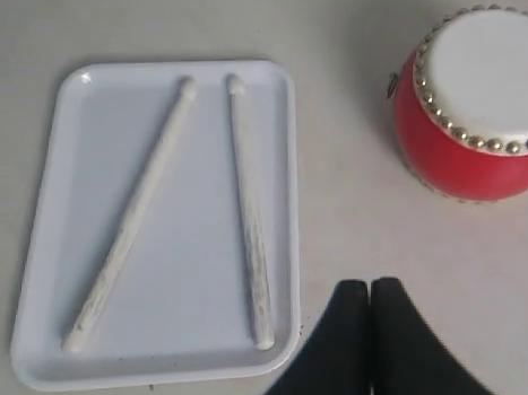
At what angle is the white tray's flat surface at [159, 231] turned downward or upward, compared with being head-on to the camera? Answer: up by 19°
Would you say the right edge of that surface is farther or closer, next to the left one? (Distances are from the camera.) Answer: closer
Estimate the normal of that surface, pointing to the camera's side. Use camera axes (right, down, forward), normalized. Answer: x=-0.09, y=-0.37, z=-0.92
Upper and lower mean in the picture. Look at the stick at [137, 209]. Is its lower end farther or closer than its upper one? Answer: closer
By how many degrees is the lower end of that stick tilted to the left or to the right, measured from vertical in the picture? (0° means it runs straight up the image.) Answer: left by 23°
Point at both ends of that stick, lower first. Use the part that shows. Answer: [74, 353] and [193, 79]
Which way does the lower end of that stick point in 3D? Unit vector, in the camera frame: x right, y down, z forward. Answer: x=-0.29, y=0.90, z=-0.34
